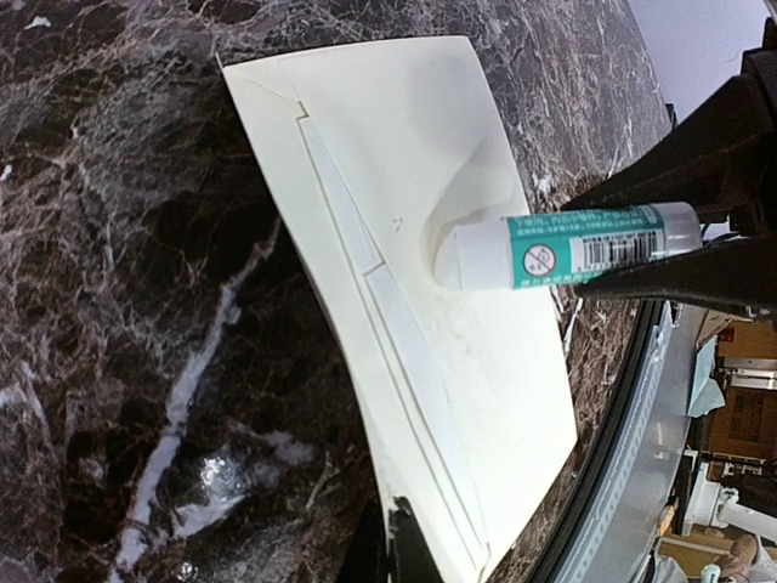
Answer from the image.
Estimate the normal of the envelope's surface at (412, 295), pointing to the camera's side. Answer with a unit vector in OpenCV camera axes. [0.66, 0.01, -0.75]
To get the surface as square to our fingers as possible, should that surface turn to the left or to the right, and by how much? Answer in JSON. {"turn": "left", "degrees": 43}
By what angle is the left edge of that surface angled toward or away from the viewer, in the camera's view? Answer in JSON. {"direction": "toward", "degrees": 45}
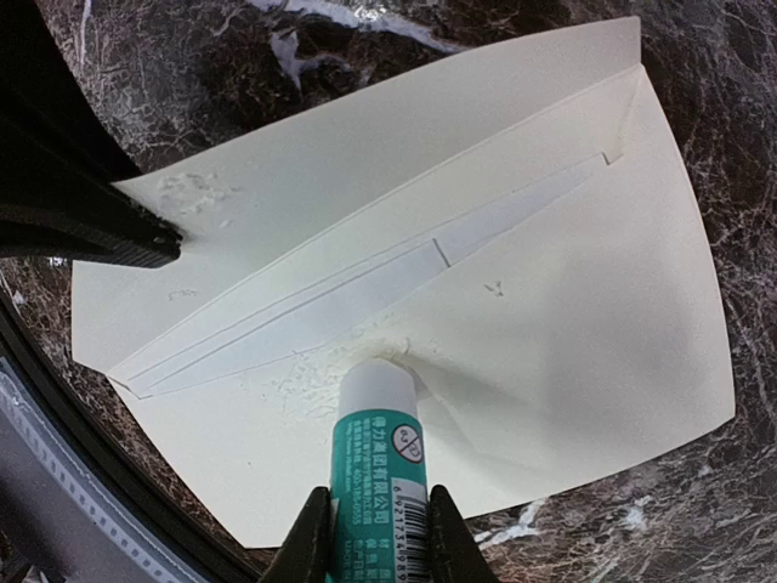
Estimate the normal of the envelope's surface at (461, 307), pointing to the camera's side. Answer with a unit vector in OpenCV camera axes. [-0.22, 0.31, -0.93]
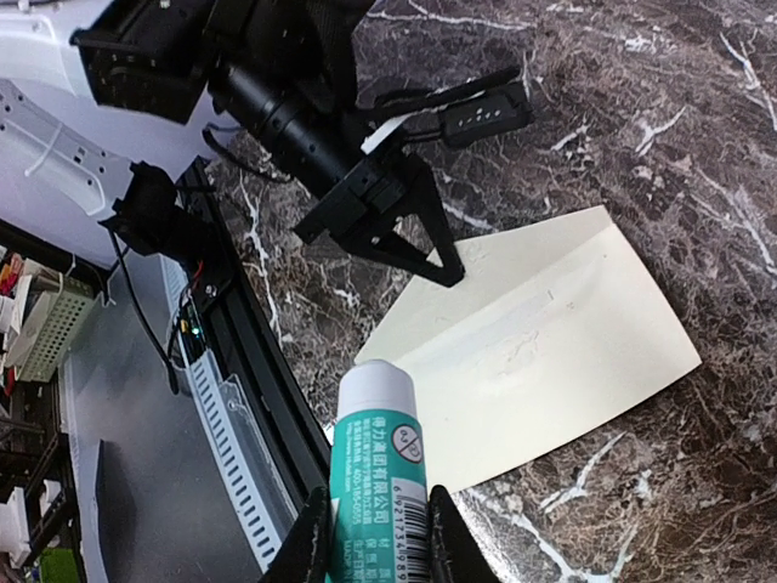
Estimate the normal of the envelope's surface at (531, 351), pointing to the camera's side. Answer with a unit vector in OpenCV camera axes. [-0.46, -0.34, -0.82]
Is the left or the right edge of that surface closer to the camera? right
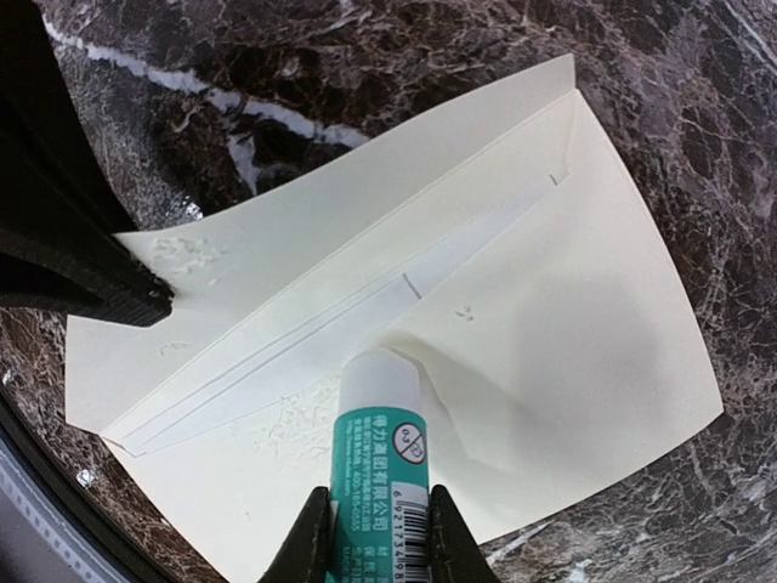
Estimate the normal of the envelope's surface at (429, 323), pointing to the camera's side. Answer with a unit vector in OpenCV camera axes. [-0.16, 0.23, -0.96]
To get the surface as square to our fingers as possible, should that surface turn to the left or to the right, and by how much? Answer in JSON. {"turn": "right", "degrees": 10}
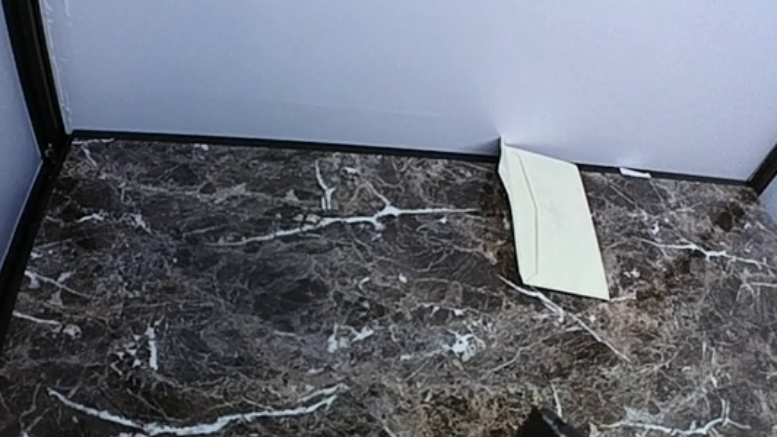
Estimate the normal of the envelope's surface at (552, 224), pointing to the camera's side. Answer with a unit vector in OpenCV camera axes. [0.26, -0.63, -0.73]
